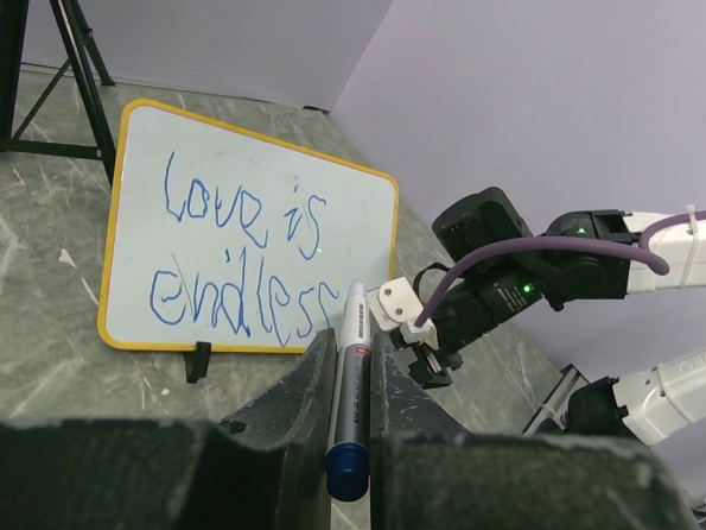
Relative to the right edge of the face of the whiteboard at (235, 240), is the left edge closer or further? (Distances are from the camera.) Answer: Closer
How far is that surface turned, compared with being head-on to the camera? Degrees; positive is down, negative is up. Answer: -7
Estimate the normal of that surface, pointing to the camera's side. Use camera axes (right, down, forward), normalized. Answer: x=0.54, y=-0.07, z=-0.84
